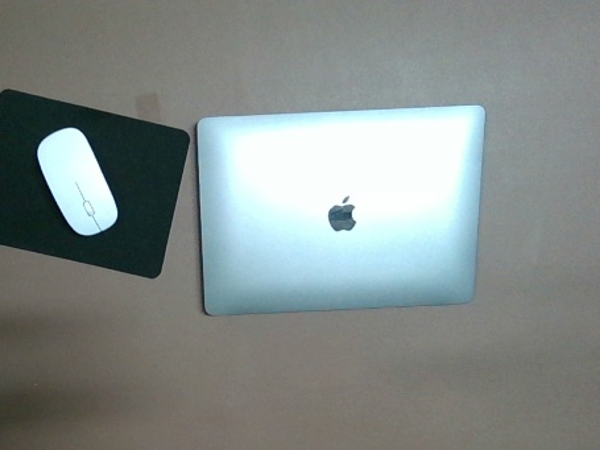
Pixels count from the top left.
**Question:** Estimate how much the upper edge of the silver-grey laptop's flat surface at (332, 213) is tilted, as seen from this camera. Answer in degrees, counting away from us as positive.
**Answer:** 0

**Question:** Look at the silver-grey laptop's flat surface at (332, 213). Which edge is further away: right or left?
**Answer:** right

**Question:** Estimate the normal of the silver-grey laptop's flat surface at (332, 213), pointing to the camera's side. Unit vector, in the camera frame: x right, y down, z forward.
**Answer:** x=0.22, y=0.02, z=-0.97

